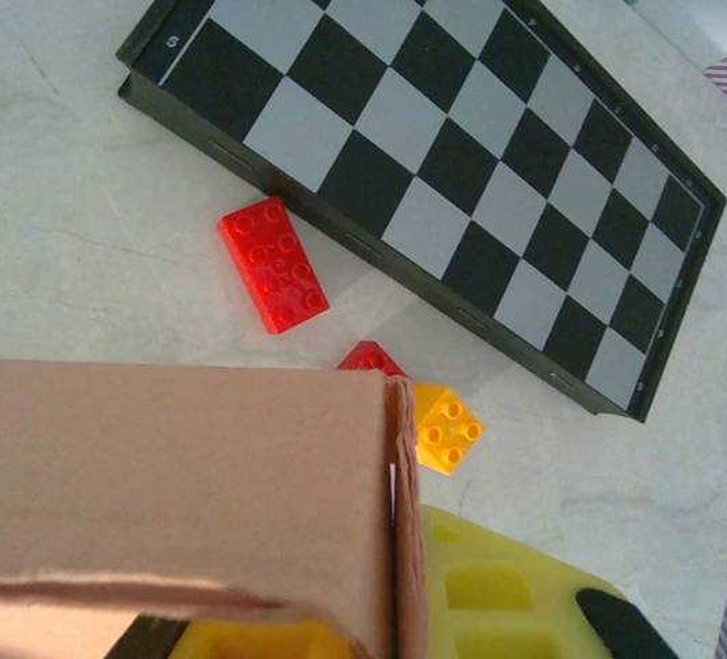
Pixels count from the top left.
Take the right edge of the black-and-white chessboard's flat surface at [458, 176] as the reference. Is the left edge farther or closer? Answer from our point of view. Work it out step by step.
Normal (right, down, forward): x=0.40, y=0.00, z=-0.92
Result: Closer
